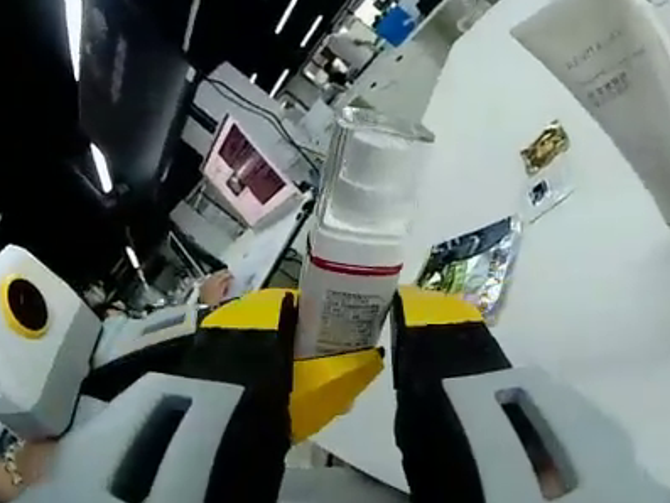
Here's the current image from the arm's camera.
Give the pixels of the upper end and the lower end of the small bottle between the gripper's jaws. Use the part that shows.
(380, 111) and (332, 364)
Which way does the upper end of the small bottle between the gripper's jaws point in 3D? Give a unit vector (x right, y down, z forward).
[0.15, -0.89, -0.44]
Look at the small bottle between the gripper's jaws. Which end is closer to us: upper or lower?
upper
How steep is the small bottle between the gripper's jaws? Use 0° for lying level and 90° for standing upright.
30°
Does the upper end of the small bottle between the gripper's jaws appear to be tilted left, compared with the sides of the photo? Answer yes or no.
no
